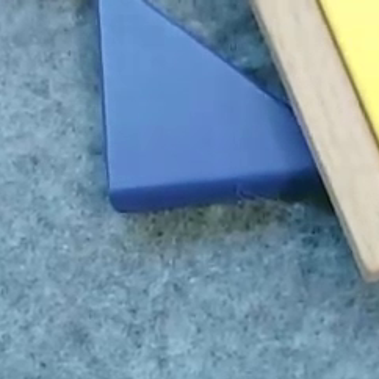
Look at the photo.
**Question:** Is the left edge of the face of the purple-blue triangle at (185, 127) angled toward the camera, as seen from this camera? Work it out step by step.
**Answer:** Normal (right, down, forward): x=-0.23, y=-0.31, z=-0.92
Result: nope

